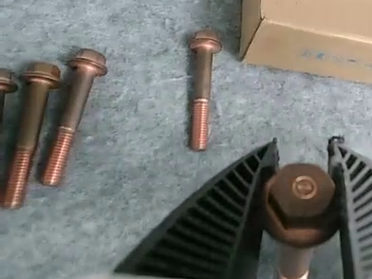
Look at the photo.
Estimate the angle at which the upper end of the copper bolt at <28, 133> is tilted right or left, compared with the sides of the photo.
13 deg right.
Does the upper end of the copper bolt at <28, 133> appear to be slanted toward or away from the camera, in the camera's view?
Away.
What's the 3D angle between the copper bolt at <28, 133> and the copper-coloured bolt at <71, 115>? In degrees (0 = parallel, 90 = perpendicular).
6 deg.
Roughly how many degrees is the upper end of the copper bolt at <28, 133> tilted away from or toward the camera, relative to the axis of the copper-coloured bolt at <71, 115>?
0 deg.
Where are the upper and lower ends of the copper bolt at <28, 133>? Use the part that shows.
<44, 62> and <12, 208>
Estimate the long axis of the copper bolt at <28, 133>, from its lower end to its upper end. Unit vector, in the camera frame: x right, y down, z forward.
x=0.09, y=-0.97, z=0.21
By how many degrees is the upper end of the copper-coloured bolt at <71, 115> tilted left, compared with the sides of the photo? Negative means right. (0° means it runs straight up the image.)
-18
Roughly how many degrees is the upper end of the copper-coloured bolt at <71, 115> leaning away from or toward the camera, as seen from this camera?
14 deg away.
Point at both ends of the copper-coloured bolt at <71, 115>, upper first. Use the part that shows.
<93, 50> and <49, 185>
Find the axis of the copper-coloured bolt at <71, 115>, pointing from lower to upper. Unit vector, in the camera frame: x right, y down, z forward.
x=0.18, y=-0.95, z=0.24
